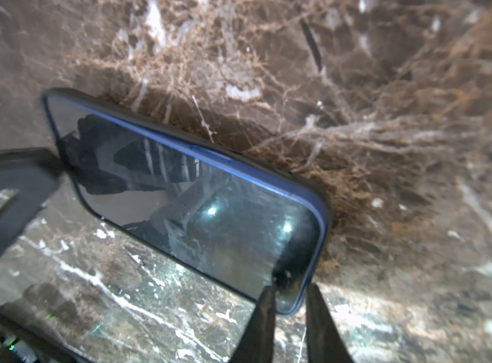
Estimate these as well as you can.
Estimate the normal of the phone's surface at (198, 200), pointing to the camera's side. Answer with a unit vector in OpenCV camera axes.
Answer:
[-0.49, 0.41, -0.77]
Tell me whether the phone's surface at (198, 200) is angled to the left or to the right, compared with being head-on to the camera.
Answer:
Left
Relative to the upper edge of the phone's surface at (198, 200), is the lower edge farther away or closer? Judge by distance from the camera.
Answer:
Farther away
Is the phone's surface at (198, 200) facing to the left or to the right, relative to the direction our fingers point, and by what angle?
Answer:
Left by 19°
